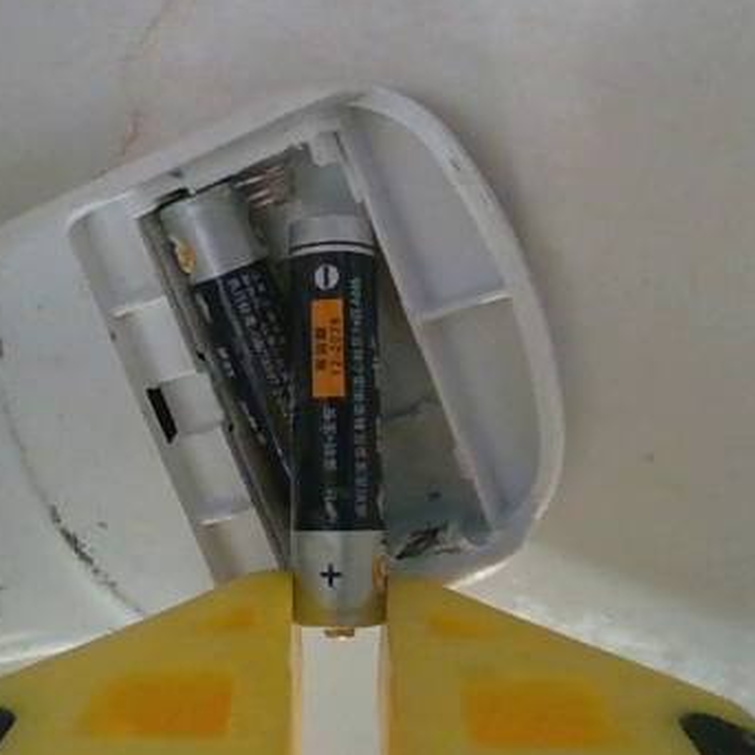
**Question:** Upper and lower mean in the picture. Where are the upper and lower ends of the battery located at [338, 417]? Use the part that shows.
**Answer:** [332, 216] and [344, 628]

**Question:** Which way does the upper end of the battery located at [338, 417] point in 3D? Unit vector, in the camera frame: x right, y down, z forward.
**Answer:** [-0.03, -1.00, 0.03]

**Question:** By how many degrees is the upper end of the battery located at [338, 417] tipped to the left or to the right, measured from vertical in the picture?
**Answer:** Left by 2°.

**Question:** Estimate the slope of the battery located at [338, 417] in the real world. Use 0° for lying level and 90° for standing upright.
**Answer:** 18°.

